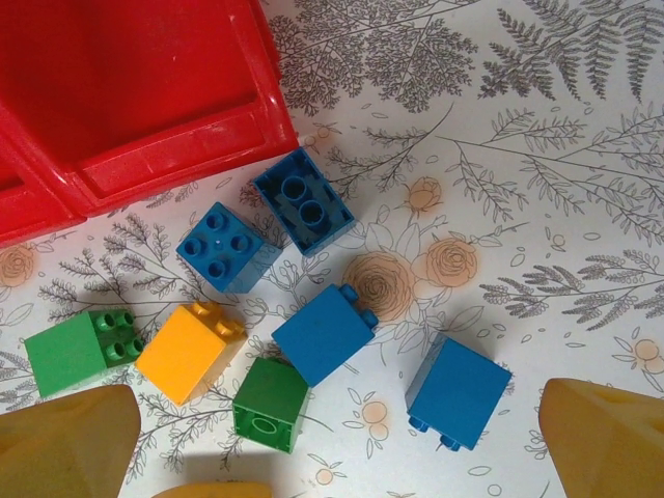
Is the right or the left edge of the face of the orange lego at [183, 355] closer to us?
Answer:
right
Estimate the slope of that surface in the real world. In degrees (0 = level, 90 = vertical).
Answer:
1°
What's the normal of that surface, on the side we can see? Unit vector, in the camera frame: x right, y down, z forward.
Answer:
[-0.12, -0.12, -0.99]
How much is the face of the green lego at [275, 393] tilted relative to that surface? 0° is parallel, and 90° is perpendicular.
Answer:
46°
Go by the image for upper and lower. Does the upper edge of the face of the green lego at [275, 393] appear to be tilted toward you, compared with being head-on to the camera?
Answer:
nope
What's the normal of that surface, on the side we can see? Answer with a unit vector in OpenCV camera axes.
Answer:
[0.14, -0.77, -0.62]
